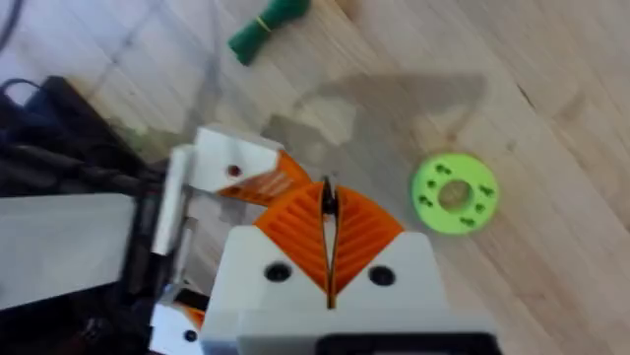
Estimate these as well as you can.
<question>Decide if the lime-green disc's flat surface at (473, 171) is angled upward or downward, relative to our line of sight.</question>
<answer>Down.</answer>
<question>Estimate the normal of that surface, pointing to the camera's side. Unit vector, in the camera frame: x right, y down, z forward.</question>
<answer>[-0.11, 0.26, -0.96]</answer>
